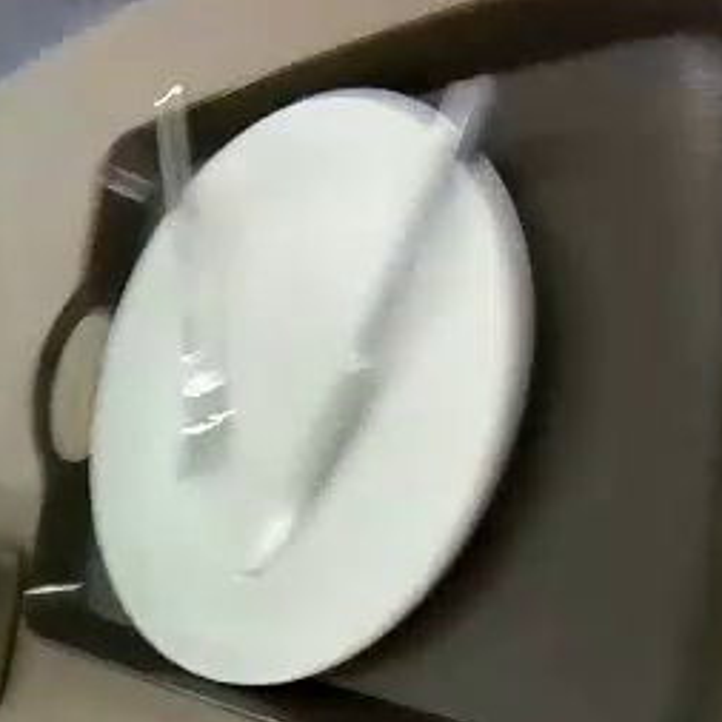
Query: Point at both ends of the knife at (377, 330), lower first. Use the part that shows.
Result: (258, 579) and (480, 74)
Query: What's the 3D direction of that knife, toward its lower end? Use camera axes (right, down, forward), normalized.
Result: [-0.42, 0.88, 0.23]
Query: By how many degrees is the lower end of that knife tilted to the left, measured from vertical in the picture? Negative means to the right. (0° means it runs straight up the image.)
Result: 24
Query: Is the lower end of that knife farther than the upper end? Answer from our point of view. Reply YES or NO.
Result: YES
